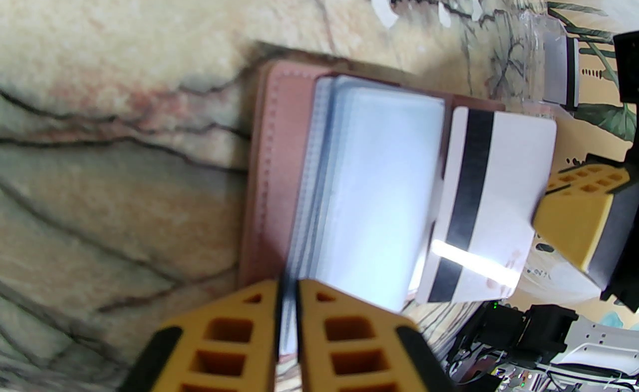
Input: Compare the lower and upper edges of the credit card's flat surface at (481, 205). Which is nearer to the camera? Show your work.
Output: Normal (right, down, forward): (-0.18, 0.29, -0.94)
Result: Upper
